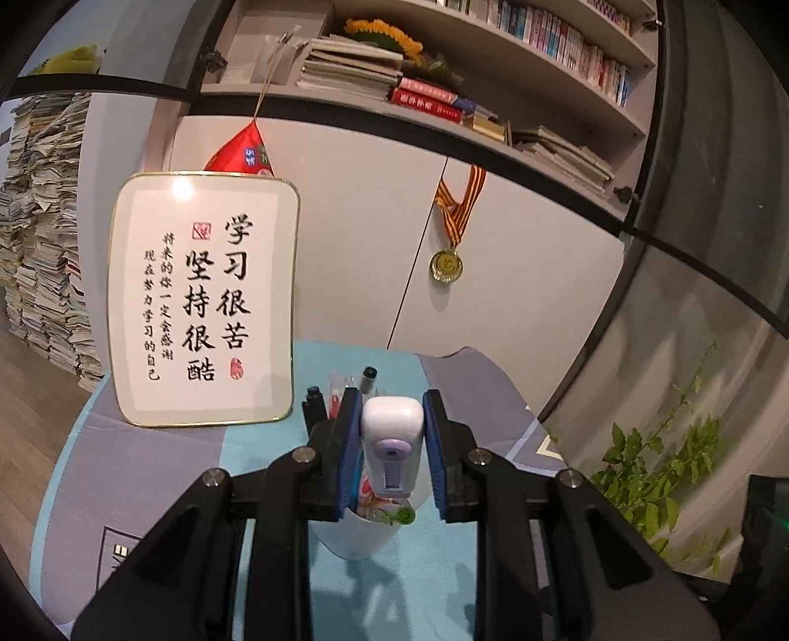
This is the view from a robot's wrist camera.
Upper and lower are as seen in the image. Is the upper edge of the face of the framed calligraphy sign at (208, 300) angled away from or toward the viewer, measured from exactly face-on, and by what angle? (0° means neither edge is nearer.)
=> 3 degrees toward
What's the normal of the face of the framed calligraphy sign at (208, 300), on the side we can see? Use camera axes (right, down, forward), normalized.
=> (0.52, 0.11, -0.85)
